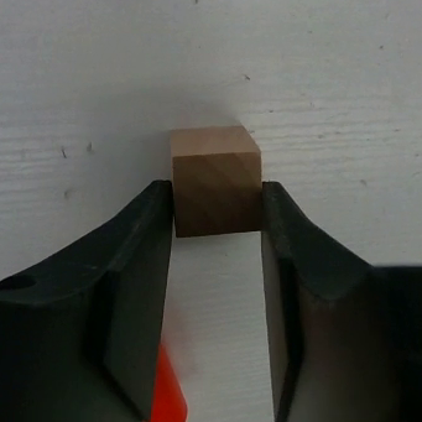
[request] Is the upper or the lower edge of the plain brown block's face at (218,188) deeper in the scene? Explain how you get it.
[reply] Normal (right, down, forward): (0.11, 0.41, -0.91)
Result: The lower edge
